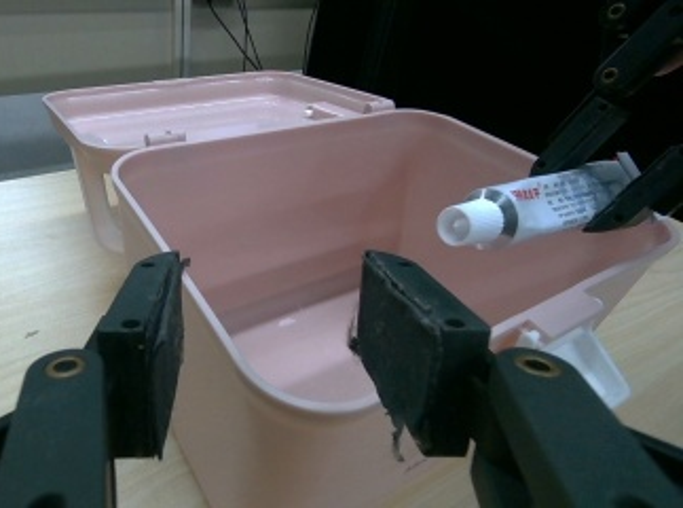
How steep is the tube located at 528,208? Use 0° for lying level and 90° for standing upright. 3 deg
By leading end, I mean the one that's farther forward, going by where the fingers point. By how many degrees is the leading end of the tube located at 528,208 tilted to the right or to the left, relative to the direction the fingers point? to the right by 59 deg
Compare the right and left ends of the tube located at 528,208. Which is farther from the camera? the right end
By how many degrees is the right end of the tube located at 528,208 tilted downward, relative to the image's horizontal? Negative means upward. -15
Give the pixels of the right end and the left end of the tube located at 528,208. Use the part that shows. 640,178 and 438,233
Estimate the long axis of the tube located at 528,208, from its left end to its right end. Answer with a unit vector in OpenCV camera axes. x=0.73, y=-0.20, z=0.65
